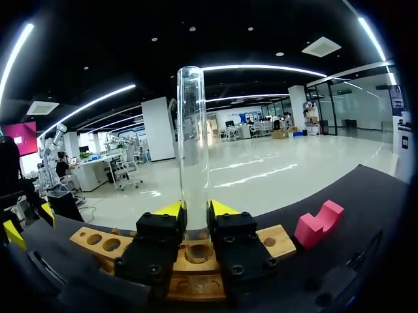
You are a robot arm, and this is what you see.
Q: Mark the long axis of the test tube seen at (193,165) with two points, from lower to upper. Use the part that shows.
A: (198,262) and (190,66)
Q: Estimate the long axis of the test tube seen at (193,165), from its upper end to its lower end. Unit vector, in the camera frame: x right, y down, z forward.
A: x=0.04, y=1.00, z=0.01
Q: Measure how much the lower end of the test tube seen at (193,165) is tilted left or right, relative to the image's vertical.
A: Right by 2°
